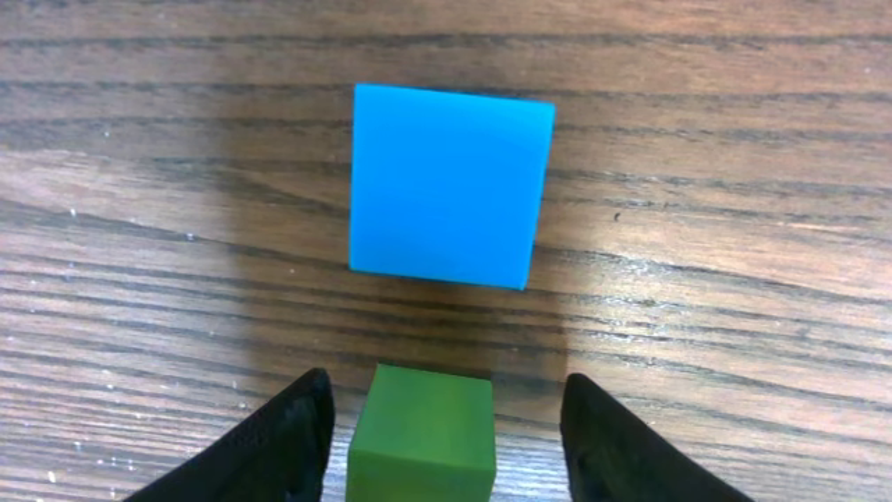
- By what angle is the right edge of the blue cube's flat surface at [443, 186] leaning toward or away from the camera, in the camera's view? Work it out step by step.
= Normal (right, down, forward): (-0.06, 0.28, -0.96)
Result: toward the camera by 3°
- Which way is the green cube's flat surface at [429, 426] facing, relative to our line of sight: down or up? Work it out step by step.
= Normal (right, down, forward): (0.14, -0.94, -0.32)
Result: up
